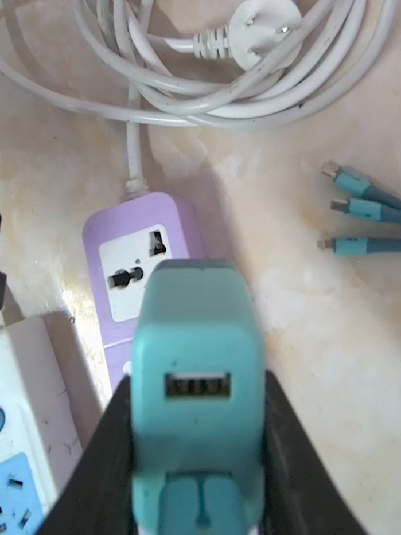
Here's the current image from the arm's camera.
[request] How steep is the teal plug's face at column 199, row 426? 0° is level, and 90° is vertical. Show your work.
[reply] Normal (right, down, forward): x=0.03, y=0.23, z=-0.97
Up: x=-0.25, y=0.06, z=-0.97
Result: 19 deg
